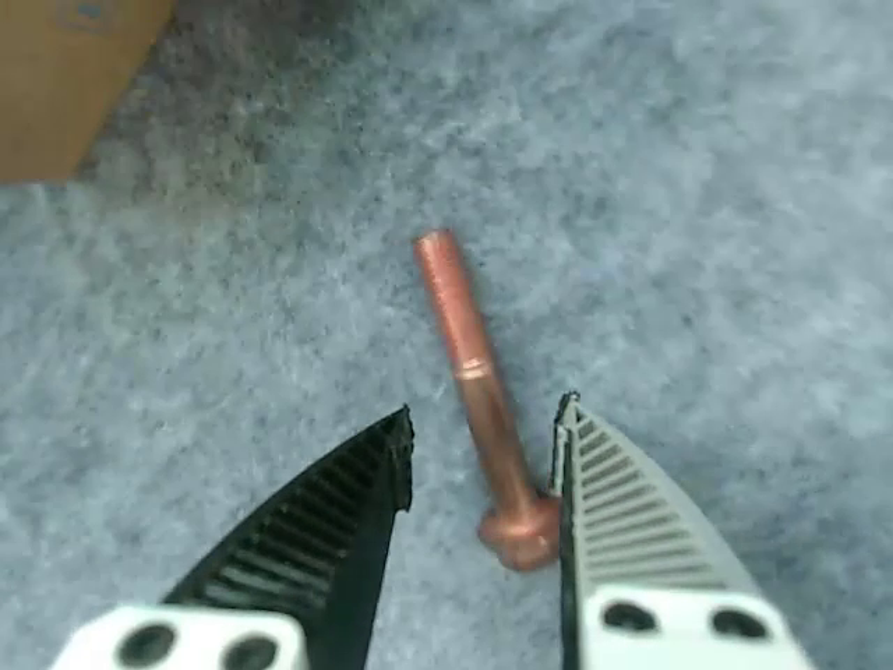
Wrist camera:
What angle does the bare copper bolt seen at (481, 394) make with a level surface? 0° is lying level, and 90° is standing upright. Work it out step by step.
Ends: upper (429, 232); lower (537, 568)
Axis, lower to upper (right, down, forward): x=-0.31, y=-0.94, z=-0.15
Up: x=-0.05, y=0.25, z=-0.97
Result: 4 deg
